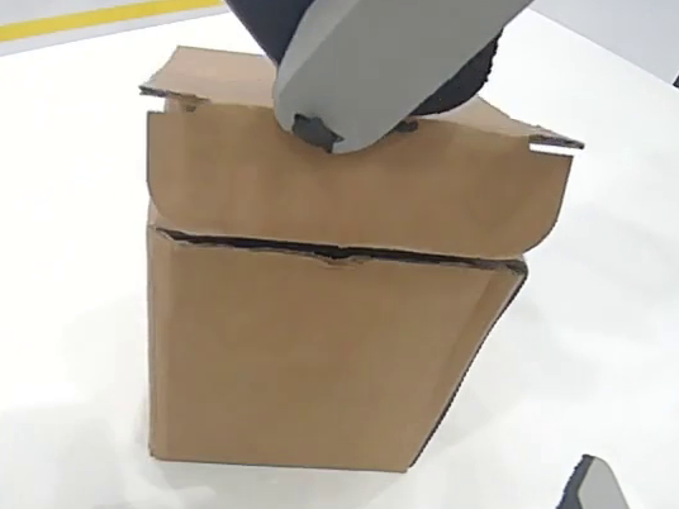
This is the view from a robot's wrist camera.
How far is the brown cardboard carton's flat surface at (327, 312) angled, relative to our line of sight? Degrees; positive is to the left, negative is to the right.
-7

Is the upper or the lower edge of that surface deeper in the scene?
Lower.

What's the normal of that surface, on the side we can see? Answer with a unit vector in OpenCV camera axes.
(0.11, 0.55, -0.83)

